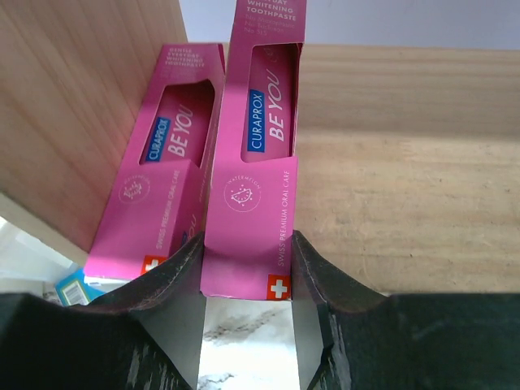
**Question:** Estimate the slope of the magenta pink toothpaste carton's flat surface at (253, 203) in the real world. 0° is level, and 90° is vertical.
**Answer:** 17 deg

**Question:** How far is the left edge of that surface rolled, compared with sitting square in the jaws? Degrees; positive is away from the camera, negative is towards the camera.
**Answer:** -5

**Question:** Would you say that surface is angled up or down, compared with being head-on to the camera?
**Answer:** up

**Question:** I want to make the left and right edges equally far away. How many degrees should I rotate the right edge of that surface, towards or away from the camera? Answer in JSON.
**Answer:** {"turn": "towards", "degrees": 4}

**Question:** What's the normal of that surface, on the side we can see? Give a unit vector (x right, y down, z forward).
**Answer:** (0.08, -0.25, -0.97)

